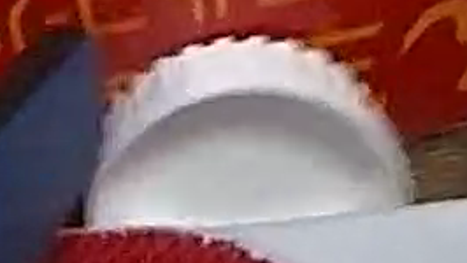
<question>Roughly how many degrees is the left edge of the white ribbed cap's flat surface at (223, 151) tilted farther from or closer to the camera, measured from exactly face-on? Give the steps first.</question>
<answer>Normal (right, down, forward): (0.00, 0.17, -0.99)
Result: 0°</answer>
